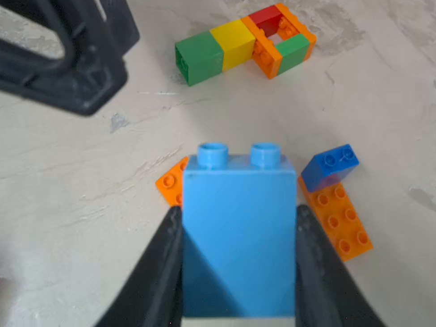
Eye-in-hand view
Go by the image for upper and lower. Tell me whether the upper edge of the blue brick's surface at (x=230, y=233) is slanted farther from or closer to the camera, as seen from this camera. Closer to the camera
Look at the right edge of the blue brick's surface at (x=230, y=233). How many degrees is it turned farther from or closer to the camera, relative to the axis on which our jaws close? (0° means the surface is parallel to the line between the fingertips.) Farther from the camera by 2 deg
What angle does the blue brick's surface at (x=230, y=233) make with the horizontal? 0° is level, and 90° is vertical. 39 deg
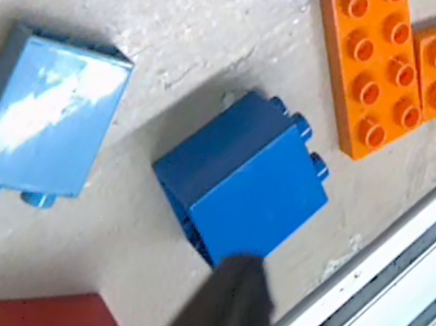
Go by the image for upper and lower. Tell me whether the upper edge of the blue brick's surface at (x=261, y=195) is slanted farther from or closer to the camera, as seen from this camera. Closer to the camera
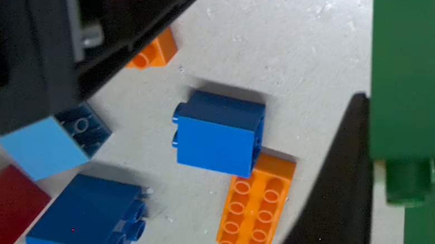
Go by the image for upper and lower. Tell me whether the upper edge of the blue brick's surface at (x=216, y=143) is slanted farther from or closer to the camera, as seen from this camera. Closer to the camera
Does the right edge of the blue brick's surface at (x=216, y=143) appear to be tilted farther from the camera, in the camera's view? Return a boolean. False
